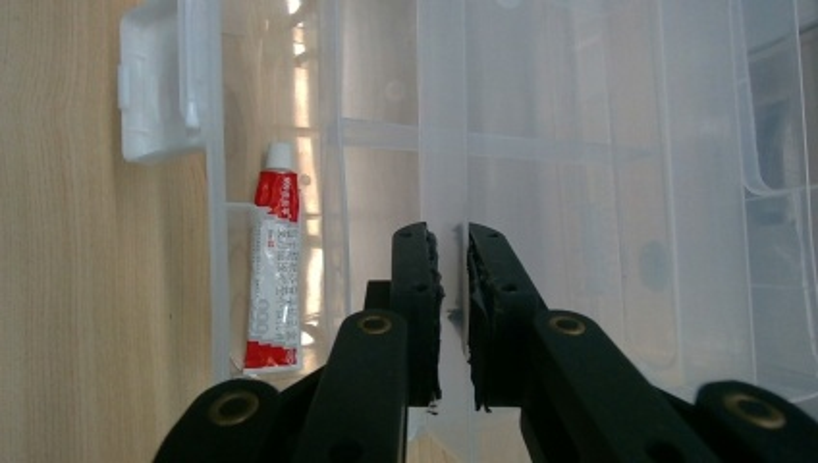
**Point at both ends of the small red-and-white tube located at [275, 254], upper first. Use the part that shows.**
[278, 142] and [273, 370]

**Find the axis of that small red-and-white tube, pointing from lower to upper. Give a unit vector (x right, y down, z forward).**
(0.02, -1.00, 0.00)

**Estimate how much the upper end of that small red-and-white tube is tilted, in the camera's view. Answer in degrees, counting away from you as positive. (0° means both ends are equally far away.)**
-4

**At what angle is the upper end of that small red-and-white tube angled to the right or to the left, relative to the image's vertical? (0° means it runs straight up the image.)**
Right by 1 degree

